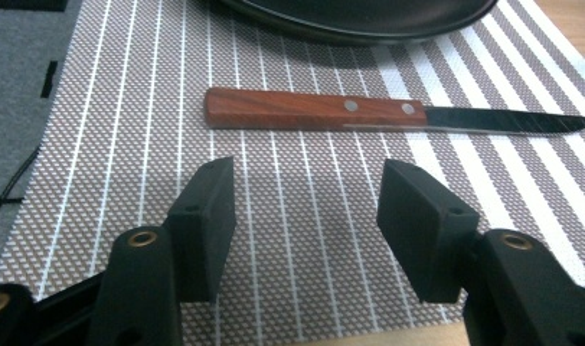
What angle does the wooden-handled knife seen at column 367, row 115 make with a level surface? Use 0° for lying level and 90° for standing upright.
3°
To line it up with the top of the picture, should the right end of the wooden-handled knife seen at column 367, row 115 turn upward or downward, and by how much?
turn it 3° up
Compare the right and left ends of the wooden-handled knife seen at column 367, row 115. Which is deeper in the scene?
right
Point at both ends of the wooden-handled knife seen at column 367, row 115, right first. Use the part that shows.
column 584, row 127 and column 205, row 106
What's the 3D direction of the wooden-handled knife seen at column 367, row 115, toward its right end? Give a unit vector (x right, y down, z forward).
(0.96, 0.01, 0.27)
